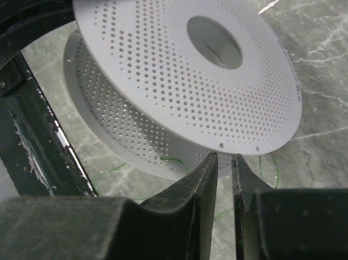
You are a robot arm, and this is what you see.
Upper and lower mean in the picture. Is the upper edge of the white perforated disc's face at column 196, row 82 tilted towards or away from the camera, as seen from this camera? away
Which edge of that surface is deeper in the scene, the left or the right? right
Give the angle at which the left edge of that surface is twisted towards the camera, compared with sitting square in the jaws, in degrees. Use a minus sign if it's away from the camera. 36
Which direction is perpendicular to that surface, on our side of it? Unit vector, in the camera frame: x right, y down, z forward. x=0.39, y=-0.40, z=-0.83
